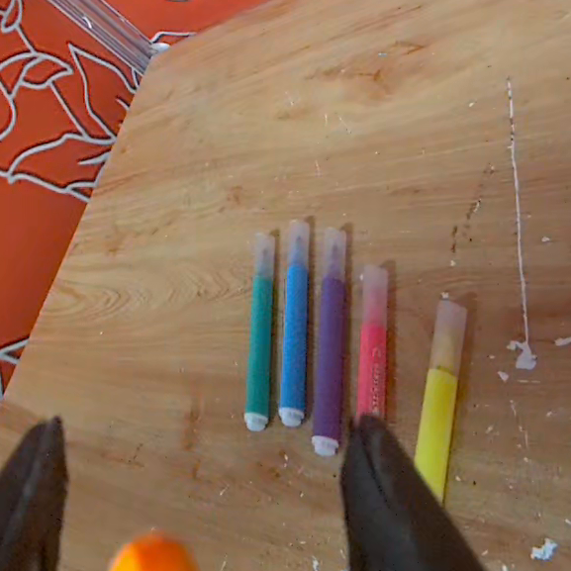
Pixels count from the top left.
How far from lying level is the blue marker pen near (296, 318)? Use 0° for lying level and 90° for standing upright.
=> 2°
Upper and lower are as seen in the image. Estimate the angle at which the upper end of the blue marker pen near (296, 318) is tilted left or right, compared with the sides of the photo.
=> 2° right
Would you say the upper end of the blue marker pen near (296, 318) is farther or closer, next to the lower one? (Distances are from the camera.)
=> farther
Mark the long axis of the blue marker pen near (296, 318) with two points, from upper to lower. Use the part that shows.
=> (299, 220) and (292, 426)
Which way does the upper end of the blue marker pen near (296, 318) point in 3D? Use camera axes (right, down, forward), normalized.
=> (0.06, -0.84, 0.54)
